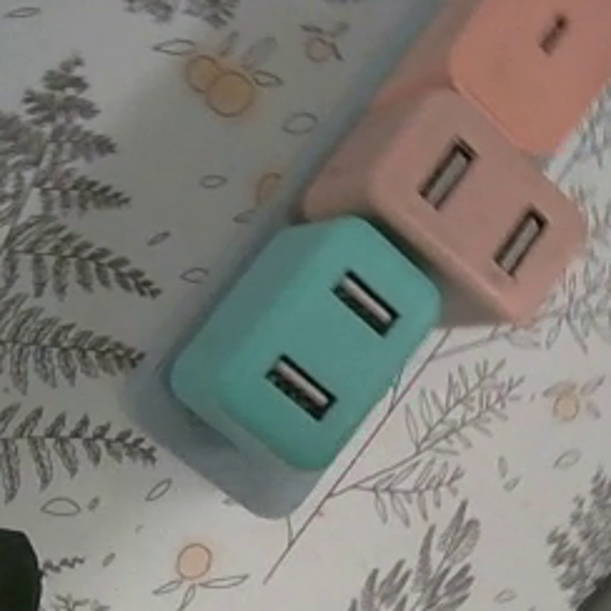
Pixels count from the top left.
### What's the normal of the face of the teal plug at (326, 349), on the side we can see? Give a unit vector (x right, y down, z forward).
(0.30, -0.04, -0.95)

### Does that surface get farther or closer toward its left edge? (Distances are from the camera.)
Closer

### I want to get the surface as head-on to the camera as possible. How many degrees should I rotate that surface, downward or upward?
0 deg

